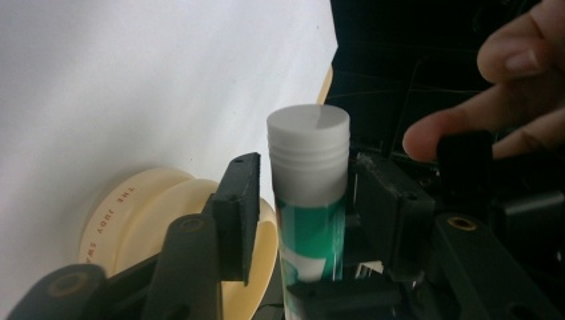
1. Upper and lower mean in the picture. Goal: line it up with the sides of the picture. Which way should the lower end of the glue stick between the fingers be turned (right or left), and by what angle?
Turn it left by 3°.
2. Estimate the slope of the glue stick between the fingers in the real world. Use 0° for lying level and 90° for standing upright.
9°.
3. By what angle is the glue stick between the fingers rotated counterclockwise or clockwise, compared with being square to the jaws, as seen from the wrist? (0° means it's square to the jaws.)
Counterclockwise by 5°.
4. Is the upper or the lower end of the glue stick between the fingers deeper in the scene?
Lower.
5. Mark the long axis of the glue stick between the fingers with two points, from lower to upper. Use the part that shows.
<314, 287> and <306, 105>
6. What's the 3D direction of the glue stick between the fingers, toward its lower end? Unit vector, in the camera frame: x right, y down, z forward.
[0.08, 0.94, 0.33]
